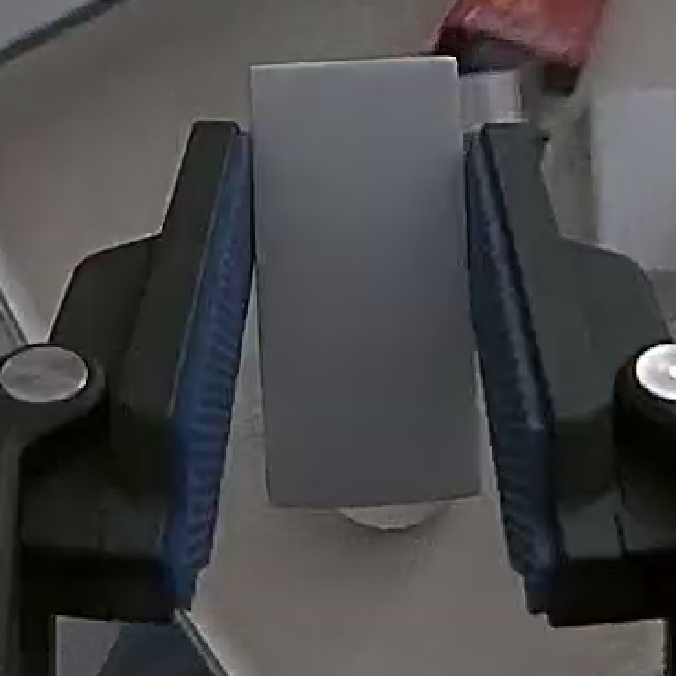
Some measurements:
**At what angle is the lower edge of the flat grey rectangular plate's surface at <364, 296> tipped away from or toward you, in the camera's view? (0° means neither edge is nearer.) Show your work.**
Normal (right, down, forward): x=-0.01, y=0.09, z=-1.00
Result: 3° away from me

